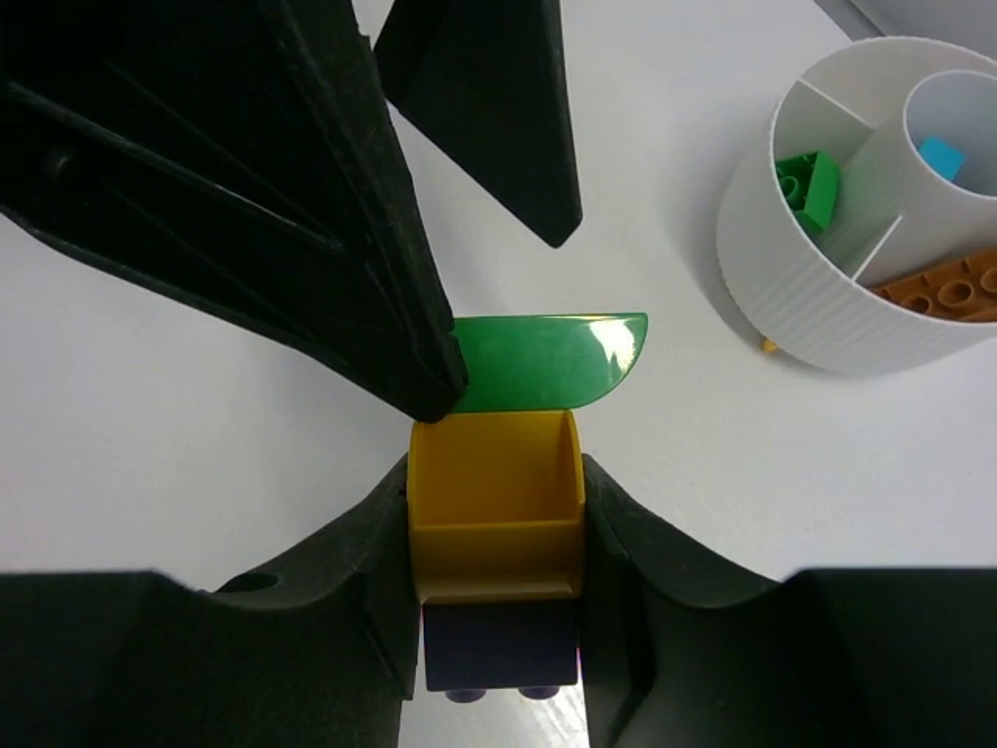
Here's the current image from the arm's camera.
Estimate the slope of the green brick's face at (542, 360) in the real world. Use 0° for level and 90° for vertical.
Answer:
26°
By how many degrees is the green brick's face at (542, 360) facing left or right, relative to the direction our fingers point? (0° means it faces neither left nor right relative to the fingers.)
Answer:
Right by 1°
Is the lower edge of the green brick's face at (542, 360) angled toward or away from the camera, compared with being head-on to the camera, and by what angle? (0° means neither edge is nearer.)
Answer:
Away by 6°
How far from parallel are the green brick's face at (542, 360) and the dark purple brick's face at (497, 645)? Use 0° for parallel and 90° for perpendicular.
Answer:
9°
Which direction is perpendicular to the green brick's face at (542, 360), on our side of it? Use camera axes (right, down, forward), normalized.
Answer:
x=0.00, y=0.13, z=-0.99
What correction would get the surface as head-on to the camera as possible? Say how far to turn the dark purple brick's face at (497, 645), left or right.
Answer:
Turn it left by 1°
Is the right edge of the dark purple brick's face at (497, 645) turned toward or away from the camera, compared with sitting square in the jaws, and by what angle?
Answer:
Away by 1°
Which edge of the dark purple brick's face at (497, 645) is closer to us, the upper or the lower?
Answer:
Upper
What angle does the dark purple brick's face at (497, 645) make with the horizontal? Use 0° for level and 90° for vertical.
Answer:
35°
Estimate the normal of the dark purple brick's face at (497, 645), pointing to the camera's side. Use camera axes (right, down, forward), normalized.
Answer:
x=0.01, y=0.29, z=-0.96
